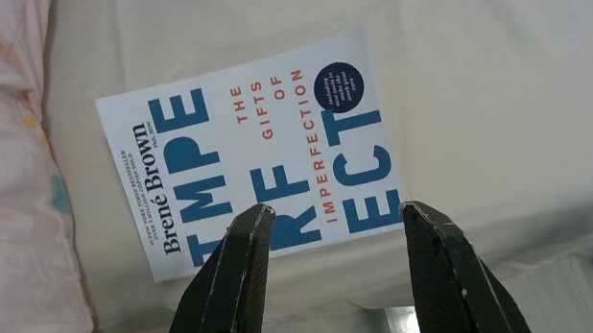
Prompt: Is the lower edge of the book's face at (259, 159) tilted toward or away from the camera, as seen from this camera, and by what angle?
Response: 2 degrees away.

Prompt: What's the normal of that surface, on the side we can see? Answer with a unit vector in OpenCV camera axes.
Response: (-0.07, 0.05, -1.00)

